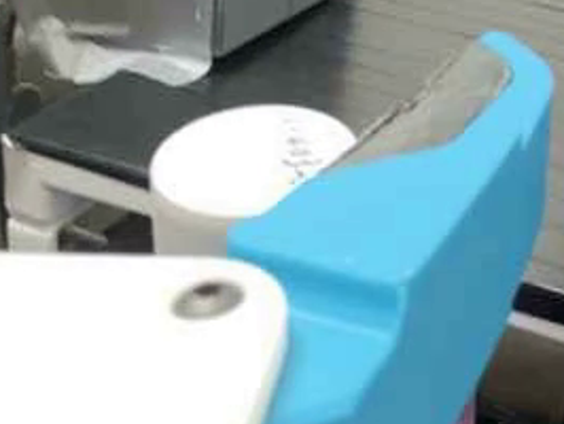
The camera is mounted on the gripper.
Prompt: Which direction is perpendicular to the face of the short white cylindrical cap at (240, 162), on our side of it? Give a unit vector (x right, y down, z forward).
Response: [-0.03, -0.79, -0.61]

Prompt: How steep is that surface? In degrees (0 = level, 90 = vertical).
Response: 83 deg

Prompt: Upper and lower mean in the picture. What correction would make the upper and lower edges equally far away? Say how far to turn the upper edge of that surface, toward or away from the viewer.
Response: Turn it toward the viewer by 56 deg

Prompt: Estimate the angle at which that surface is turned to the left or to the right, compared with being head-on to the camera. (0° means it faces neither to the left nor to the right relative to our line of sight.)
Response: To the left by 4 deg

